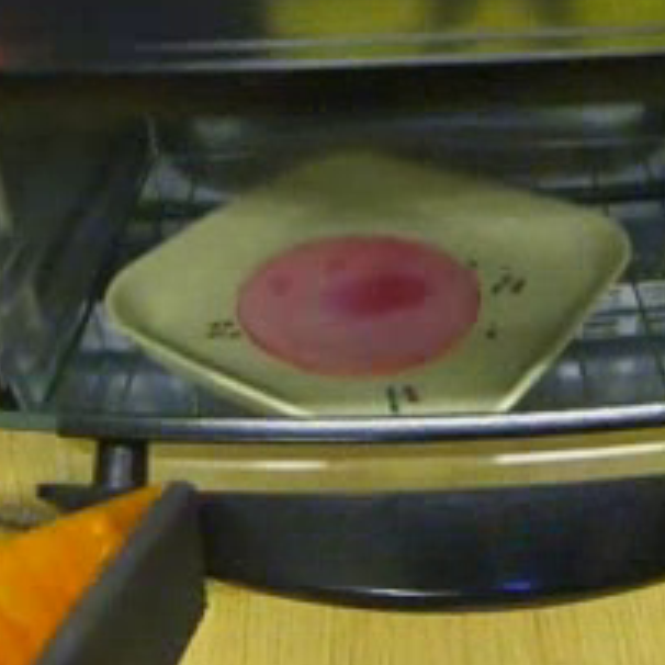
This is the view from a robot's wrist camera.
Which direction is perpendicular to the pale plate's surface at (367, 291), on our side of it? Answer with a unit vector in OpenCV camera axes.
[-0.07, -0.66, -0.75]
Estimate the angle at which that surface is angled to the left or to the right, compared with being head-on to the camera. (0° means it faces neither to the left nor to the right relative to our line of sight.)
3 deg left
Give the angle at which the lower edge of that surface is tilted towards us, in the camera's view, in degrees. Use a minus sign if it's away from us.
44
